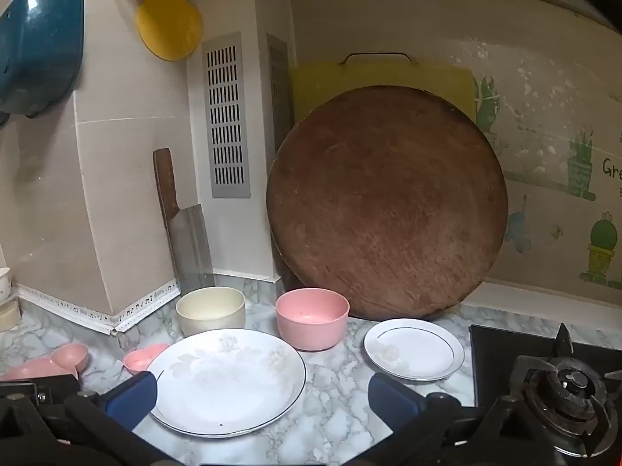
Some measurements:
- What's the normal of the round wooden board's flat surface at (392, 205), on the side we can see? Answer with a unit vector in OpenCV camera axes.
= x=-0.23, y=0.31, z=-0.92
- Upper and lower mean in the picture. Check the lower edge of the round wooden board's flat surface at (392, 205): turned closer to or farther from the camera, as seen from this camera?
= farther
